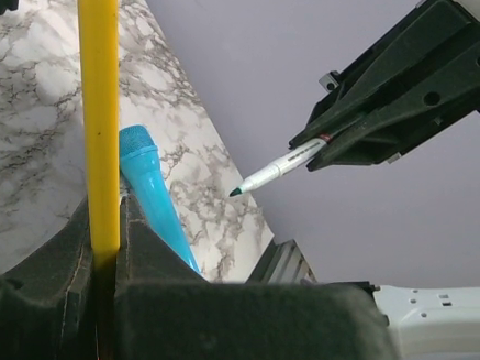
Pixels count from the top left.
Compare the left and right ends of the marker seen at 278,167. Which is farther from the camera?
right

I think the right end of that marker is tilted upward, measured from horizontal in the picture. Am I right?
yes

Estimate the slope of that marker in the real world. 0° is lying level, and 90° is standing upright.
37 degrees

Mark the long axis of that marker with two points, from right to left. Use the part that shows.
330,138 and 229,195

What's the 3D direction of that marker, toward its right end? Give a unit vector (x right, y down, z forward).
x=0.72, y=-0.41, z=0.56

